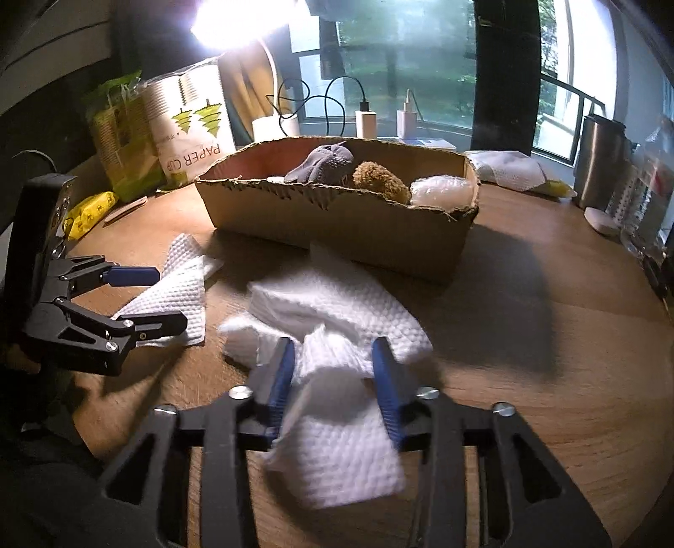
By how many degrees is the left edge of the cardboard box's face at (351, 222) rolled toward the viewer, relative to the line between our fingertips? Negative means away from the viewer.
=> -25
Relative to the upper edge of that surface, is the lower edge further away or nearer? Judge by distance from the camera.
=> Further away.
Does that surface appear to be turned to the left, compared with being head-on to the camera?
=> Yes.
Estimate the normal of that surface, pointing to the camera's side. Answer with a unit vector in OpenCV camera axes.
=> [-0.41, 0.74, -0.53]
